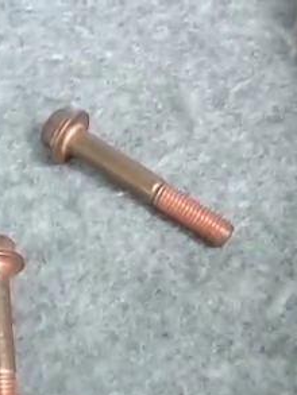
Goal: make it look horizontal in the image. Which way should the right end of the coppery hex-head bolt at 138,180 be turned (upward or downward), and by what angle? turn it up by 33°
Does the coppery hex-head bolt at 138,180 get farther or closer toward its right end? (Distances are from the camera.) closer
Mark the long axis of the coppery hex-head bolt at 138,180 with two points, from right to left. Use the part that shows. 229,238 and 46,120
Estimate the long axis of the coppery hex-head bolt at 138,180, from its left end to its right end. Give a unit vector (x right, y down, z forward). [0.80, 0.52, -0.29]
